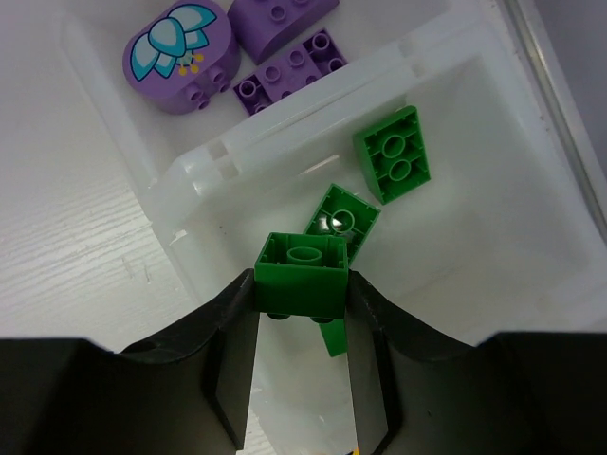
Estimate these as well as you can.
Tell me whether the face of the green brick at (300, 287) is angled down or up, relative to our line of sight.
down
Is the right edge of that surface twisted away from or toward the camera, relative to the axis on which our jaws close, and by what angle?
4 degrees toward
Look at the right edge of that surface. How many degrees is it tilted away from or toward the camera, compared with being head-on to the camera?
5 degrees toward
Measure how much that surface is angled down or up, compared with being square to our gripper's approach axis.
33 degrees up
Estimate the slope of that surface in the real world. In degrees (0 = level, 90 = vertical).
15 degrees
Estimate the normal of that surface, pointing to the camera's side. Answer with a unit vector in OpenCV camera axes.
(-0.07, 0.27, -0.96)
